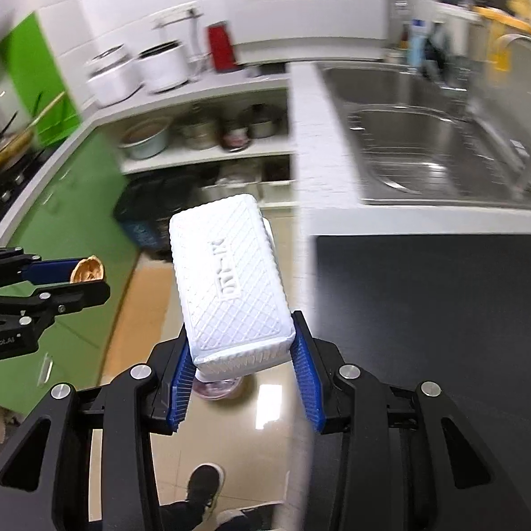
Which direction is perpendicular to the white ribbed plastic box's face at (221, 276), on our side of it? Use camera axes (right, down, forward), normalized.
x=0.00, y=-0.34, z=-0.94
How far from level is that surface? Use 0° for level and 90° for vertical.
16°
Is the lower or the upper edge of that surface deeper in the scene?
The upper edge
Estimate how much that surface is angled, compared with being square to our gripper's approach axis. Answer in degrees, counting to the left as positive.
5
